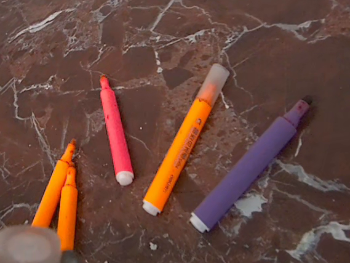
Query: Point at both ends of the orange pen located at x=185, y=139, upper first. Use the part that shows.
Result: x=222, y=65 and x=149, y=214
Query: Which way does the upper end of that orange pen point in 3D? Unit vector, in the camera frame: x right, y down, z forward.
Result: x=0.46, y=-0.85, z=0.27
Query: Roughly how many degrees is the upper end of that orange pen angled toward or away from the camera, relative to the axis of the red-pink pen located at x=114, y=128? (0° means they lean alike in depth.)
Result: 19 deg toward the camera
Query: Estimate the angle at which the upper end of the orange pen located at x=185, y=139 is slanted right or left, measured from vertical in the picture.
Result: 26 deg right
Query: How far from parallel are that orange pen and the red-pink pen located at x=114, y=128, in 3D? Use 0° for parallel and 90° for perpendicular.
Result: 46 deg
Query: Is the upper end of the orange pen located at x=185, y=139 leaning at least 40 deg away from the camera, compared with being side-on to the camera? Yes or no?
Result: no
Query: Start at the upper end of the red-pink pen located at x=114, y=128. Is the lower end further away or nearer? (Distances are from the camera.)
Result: nearer
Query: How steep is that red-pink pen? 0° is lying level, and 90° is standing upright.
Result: 0 deg
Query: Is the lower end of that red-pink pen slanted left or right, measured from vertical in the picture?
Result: right
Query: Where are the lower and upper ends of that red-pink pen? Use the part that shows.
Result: x=127, y=185 and x=103, y=75
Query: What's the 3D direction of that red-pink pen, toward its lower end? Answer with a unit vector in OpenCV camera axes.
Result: x=0.25, y=0.77, z=-0.58
